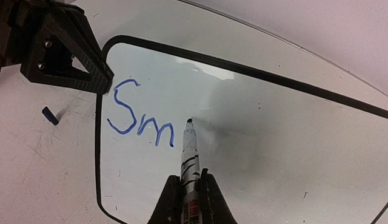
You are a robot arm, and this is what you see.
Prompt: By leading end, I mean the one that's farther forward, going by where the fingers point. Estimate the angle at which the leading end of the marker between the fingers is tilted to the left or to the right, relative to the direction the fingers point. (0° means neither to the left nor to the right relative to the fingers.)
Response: 0°

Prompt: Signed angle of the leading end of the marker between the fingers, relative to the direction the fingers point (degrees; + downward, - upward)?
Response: 11

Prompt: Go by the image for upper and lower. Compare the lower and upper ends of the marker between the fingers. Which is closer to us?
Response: the lower end

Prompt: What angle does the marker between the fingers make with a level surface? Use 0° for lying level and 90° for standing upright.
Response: 32°

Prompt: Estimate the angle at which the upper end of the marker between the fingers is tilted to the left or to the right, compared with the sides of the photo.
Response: 1° to the left

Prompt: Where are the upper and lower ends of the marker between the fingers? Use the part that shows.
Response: (189, 118) and (191, 223)

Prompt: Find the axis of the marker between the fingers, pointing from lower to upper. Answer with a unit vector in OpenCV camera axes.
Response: (-0.02, -0.42, 0.91)

